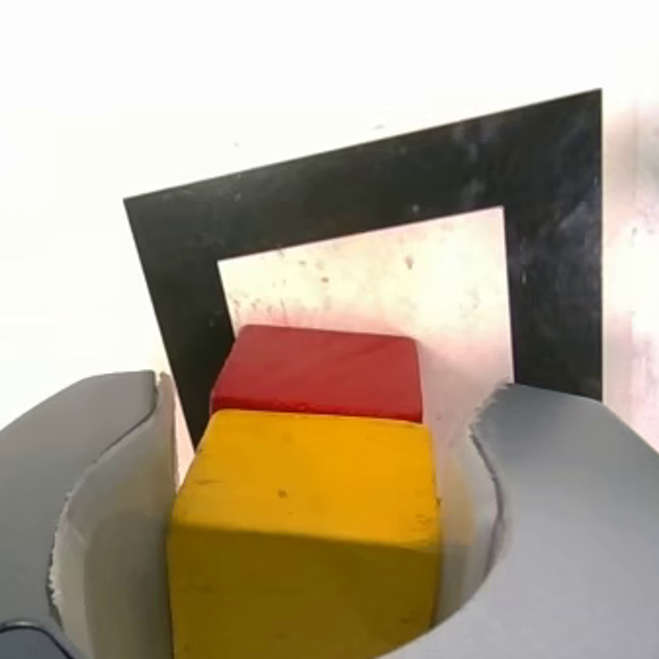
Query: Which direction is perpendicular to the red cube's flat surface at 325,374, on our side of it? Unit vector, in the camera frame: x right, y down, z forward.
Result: x=0.07, y=-0.93, z=-0.35
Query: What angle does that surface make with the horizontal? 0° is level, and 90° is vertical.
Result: 89°.
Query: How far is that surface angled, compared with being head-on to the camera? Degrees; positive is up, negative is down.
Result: 66
